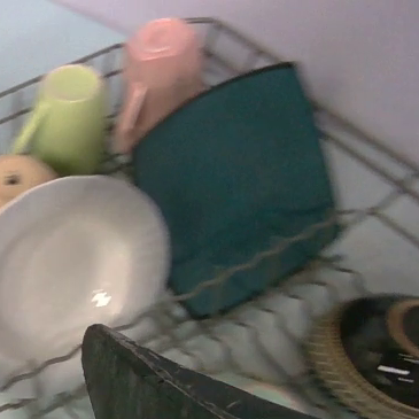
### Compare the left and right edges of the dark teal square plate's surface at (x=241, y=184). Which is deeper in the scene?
right

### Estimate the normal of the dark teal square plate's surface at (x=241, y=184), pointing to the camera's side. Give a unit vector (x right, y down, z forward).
[0.56, 0.09, -0.82]

